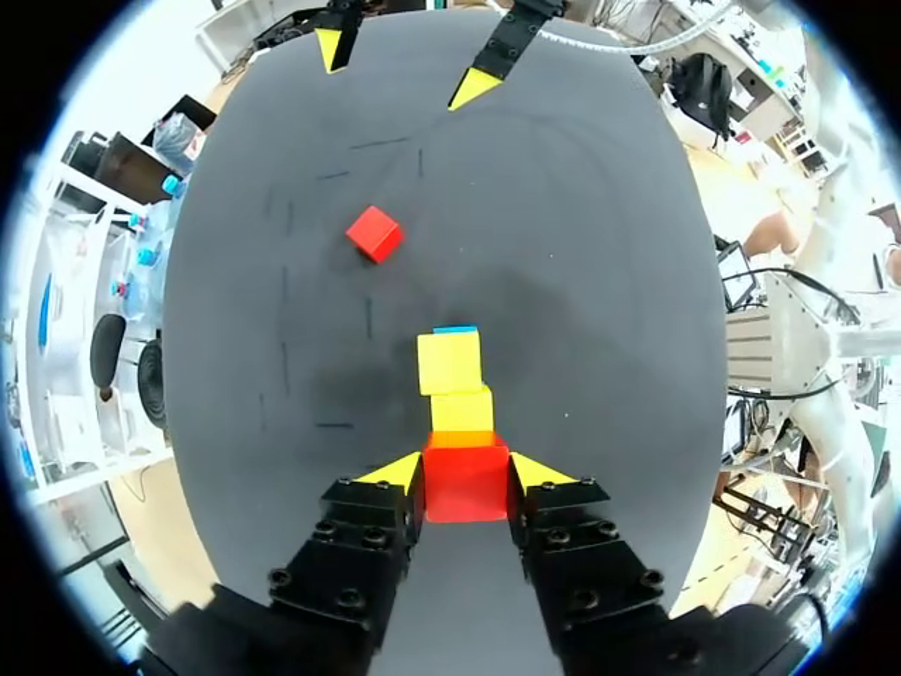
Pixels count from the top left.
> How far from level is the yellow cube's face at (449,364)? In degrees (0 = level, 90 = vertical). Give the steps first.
Normal (right, down, forward): (-0.03, -0.05, -1.00)
Up: (-0.01, -0.06, -1.00)
Result: 1°
